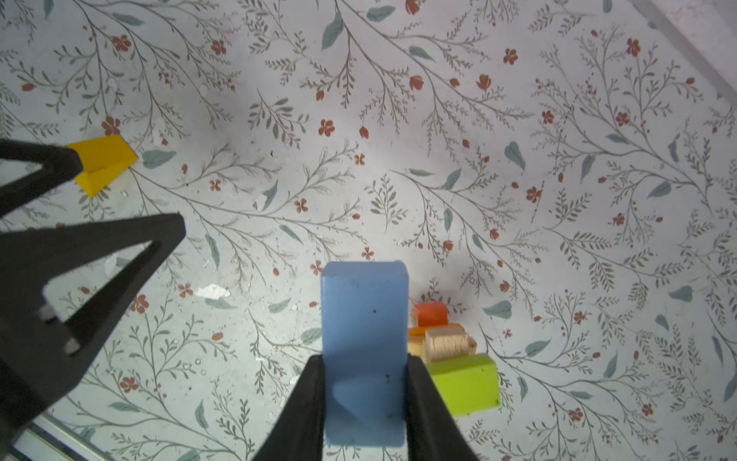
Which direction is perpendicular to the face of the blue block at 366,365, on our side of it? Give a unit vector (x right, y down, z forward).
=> [-0.02, 0.12, -0.99]
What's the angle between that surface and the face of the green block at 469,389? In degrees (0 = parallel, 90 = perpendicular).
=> 10 deg
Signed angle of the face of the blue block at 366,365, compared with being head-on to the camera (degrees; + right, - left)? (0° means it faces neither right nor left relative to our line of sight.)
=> -2
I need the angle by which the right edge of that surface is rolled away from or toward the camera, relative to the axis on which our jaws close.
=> 2 deg toward the camera
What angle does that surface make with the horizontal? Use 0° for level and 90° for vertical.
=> 7 deg
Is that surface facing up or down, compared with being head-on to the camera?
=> down
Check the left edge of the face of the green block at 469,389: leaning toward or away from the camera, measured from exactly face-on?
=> toward the camera
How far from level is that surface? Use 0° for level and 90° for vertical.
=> 3 deg
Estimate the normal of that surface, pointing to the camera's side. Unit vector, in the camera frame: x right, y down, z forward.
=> [0.14, 0.04, -0.99]
